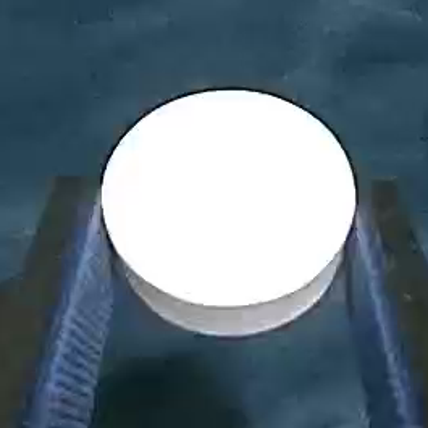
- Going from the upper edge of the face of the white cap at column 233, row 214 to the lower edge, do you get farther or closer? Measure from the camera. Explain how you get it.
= Normal (right, down, forward): [-0.01, -0.41, -0.91]
Result: closer
